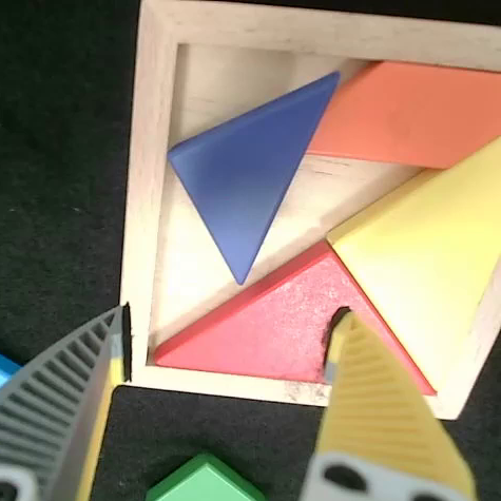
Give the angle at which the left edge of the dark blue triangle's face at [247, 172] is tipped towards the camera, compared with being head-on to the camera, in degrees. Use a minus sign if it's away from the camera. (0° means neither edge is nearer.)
4
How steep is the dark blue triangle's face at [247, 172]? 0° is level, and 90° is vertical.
2 degrees.
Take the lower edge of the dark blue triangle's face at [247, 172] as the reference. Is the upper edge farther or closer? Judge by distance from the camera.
Closer.
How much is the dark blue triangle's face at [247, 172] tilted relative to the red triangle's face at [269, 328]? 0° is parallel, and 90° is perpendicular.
3 degrees.
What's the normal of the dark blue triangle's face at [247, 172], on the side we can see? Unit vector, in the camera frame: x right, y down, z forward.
x=0.07, y=0.42, z=-0.91
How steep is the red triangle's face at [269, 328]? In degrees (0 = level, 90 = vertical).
1 degree.
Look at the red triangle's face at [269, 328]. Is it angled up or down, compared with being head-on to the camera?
Down.
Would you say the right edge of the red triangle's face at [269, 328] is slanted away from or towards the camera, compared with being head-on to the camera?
Away from the camera.
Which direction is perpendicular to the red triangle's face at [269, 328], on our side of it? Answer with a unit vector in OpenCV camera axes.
x=0.13, y=0.43, z=-0.89
